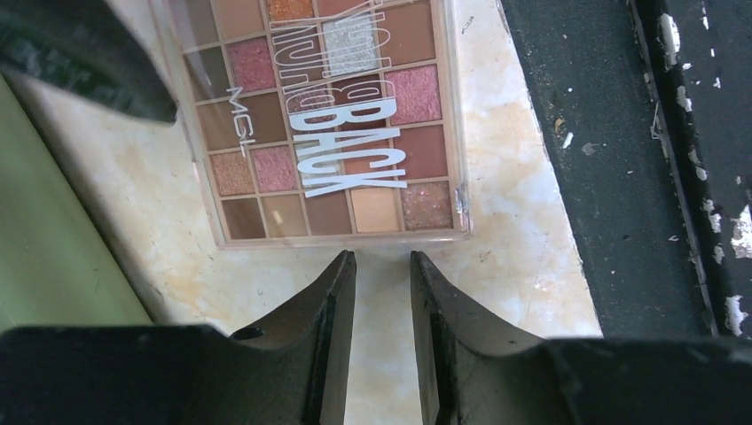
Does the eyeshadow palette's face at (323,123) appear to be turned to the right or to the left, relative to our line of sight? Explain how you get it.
Normal (right, down, forward): x=-0.27, y=0.30, z=-0.92
Result: left
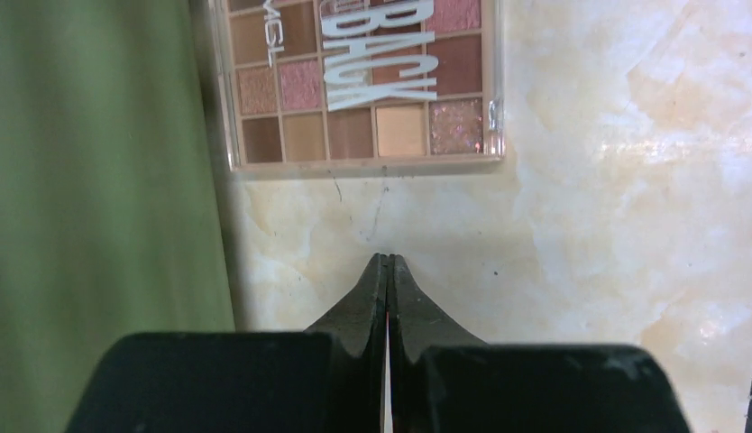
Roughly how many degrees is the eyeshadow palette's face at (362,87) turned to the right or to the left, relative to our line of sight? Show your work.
Normal (right, down, forward): x=-0.36, y=0.20, z=-0.91
Result: left by 23 deg
